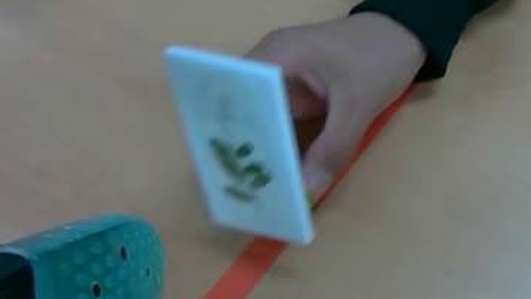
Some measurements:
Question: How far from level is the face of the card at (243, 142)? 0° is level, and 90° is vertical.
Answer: 64°

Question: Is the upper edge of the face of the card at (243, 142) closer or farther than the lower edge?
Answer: closer

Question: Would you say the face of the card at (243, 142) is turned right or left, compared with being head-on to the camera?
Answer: left

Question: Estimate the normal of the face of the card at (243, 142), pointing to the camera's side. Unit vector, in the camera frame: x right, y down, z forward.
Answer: [-0.52, 0.47, -0.71]

